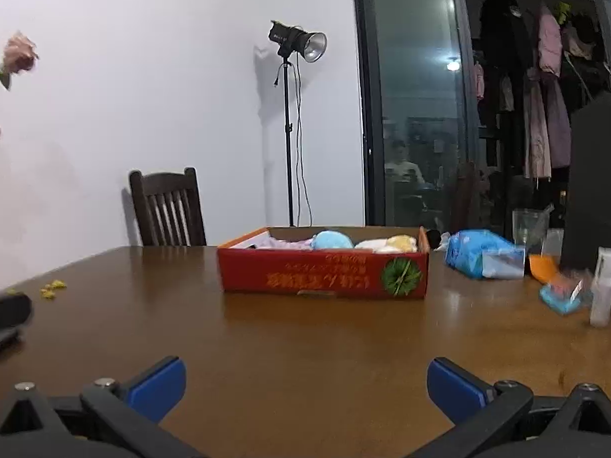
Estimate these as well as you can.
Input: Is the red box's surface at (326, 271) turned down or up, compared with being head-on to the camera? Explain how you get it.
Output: Normal (right, down, forward): (-0.25, 0.22, -0.94)
Result: Down.
